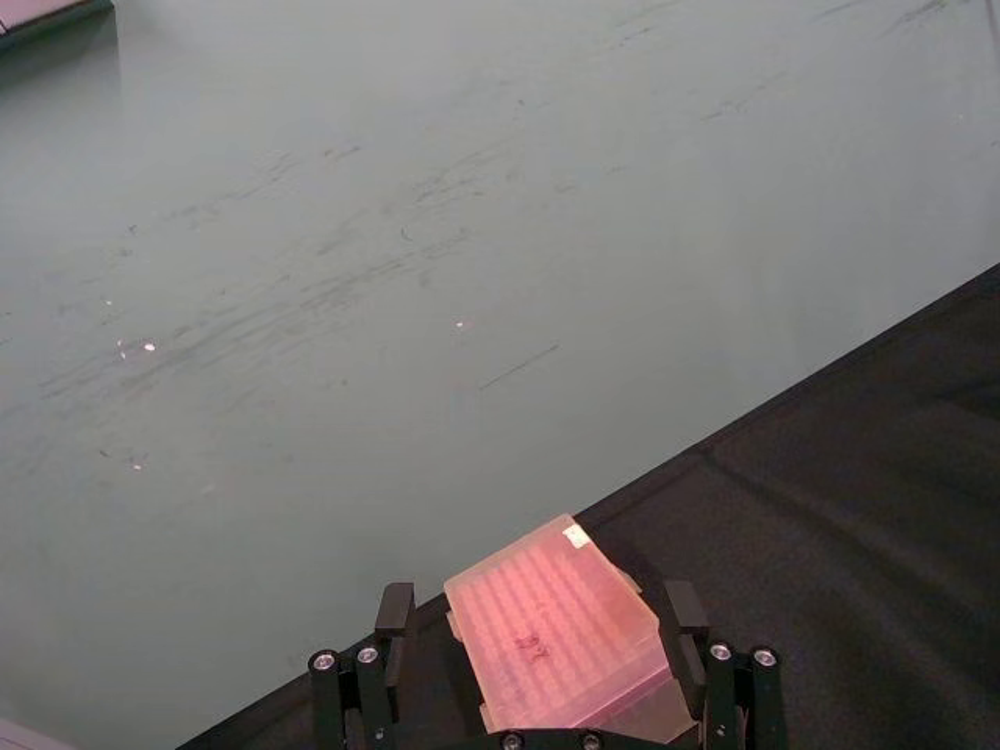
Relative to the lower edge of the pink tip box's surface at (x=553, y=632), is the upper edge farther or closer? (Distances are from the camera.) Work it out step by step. Normal (right, down, forward): [-0.35, -0.86, -0.36]
Result: Farther.
